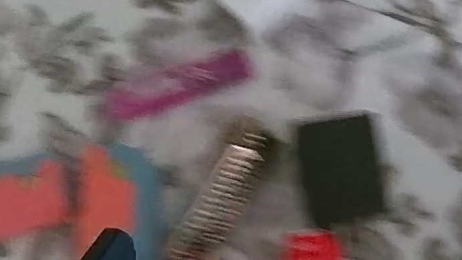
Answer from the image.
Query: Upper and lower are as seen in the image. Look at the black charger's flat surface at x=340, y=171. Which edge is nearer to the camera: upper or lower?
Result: the lower edge
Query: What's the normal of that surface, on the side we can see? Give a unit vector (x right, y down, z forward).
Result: x=-0.05, y=-0.23, z=-0.97
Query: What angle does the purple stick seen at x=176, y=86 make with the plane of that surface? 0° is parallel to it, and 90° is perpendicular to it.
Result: 2 degrees
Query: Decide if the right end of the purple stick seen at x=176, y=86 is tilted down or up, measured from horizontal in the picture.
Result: up
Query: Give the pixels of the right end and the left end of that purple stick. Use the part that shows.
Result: x=249, y=61 and x=103, y=112
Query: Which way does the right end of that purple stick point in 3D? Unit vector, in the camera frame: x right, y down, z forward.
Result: x=0.94, y=-0.33, z=0.00
